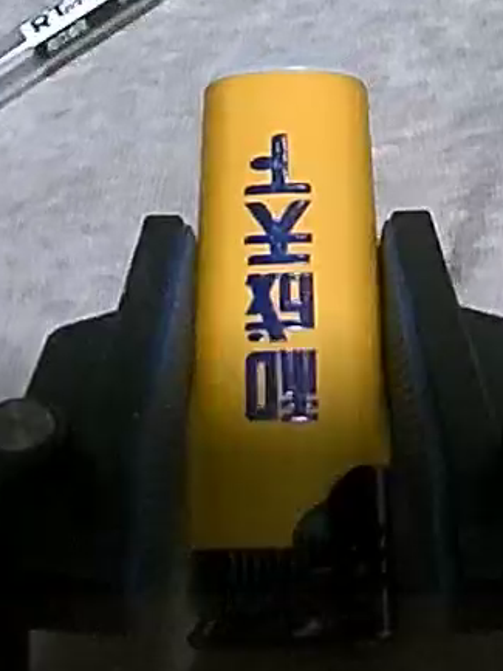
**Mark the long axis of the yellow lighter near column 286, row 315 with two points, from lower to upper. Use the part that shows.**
column 280, row 557 and column 292, row 69

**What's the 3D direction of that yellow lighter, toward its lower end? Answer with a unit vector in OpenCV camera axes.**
[-0.04, 0.95, -0.32]

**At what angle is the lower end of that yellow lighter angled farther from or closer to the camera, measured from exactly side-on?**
21 degrees closer to the camera

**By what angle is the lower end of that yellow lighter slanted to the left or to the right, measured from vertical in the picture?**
1 degree to the left

